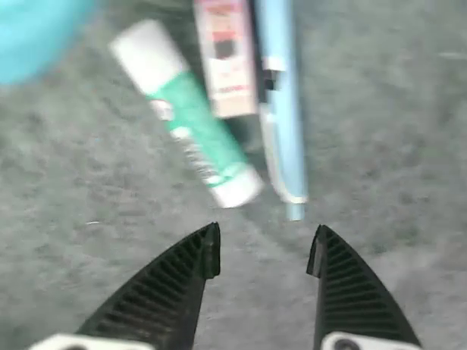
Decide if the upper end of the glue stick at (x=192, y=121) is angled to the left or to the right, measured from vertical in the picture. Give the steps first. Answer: Ends: upper (x=131, y=25); lower (x=246, y=203)
Result: Left.
